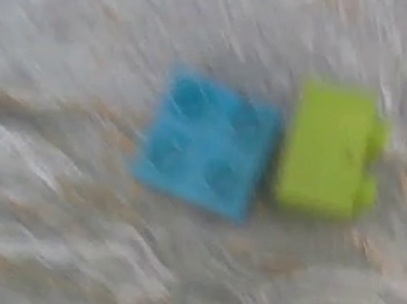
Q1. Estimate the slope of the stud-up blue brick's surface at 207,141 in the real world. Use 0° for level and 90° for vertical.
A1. 2°

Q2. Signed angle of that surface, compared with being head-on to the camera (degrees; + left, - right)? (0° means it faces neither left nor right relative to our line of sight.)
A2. 6

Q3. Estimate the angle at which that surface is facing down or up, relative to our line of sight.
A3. 12° up

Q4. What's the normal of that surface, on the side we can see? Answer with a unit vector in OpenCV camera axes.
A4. (-0.11, -0.19, -0.98)

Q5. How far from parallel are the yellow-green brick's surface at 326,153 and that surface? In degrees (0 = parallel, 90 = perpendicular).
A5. 3°

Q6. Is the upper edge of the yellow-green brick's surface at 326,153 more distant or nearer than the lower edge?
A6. more distant

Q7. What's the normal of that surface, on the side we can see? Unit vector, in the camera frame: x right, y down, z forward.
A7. (-0.14, -0.22, -0.96)

